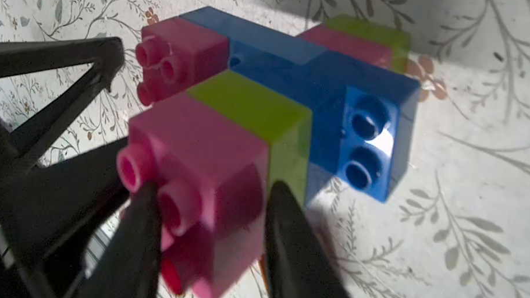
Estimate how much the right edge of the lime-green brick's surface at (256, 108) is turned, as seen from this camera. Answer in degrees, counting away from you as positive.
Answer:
8
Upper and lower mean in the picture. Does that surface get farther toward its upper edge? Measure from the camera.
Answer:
Yes.
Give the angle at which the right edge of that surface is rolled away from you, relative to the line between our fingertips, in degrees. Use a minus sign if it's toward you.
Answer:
2
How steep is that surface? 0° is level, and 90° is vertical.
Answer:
89°.
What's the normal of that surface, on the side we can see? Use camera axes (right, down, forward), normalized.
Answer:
x=0.09, y=-0.80, z=-0.60
